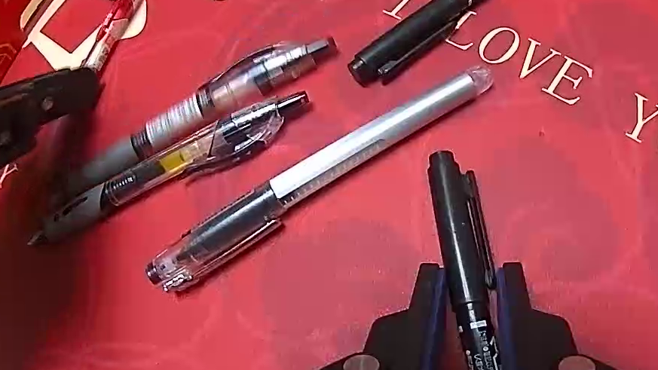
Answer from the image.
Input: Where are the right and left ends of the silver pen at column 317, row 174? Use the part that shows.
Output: column 488, row 69 and column 152, row 284
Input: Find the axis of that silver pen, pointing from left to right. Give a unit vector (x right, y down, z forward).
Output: (0.85, -0.53, -0.03)
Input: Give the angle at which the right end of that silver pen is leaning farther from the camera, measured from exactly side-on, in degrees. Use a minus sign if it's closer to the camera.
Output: -3
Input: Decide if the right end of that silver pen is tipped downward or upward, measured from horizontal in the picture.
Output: Up.
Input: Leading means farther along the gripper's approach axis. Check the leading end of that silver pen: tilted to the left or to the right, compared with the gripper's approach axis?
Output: Right.
